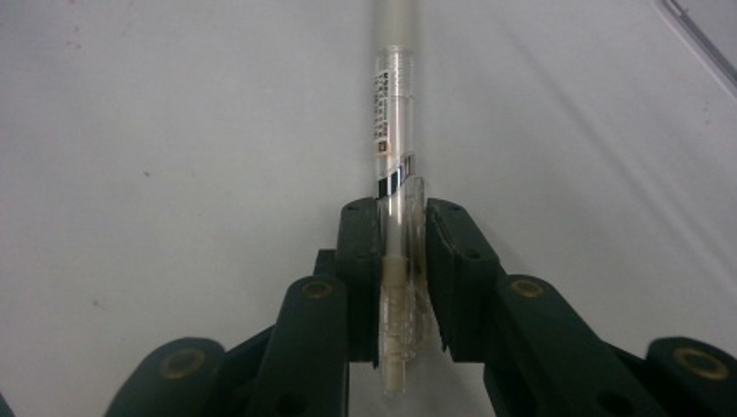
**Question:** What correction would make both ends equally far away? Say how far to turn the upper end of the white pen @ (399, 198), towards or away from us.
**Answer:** Turn it towards us by 12 degrees.

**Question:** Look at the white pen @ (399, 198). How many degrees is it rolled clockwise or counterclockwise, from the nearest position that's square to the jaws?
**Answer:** Counterclockwise by 3 degrees.

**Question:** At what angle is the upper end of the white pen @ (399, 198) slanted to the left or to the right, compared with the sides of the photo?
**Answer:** To the left by 3 degrees.

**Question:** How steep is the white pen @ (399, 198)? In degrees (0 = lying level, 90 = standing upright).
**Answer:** 4 degrees.

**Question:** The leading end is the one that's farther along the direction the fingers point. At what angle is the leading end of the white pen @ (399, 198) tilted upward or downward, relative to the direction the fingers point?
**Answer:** Upward by 64 degrees.

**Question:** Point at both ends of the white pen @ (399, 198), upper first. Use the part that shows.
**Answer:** (388, 0) and (409, 393)

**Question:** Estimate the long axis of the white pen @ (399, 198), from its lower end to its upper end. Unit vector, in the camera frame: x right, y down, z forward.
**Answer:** x=-0.04, y=-0.99, z=0.15

